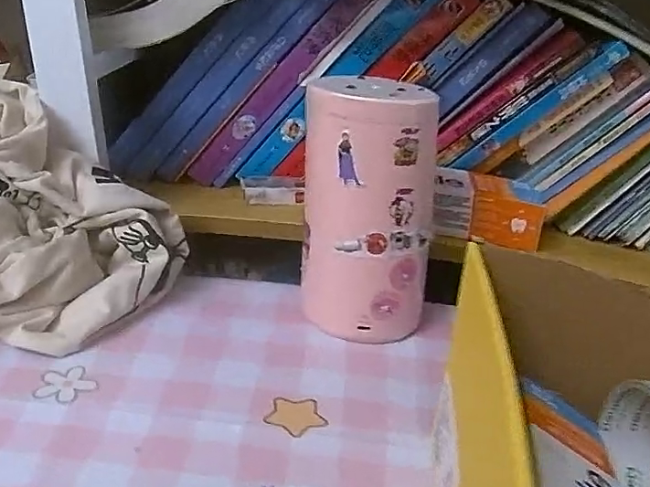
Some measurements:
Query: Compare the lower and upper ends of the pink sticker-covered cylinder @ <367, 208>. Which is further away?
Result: lower
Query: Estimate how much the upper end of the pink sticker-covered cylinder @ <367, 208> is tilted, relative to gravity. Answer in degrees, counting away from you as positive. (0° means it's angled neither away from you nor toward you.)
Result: 3
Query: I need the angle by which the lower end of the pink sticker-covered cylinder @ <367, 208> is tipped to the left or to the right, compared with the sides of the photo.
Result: 4 degrees left
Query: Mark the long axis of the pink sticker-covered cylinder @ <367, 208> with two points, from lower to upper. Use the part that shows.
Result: <354, 342> and <373, 75>
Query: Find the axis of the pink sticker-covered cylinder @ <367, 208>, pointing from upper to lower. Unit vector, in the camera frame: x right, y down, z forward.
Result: (-0.07, 0.93, 0.36)
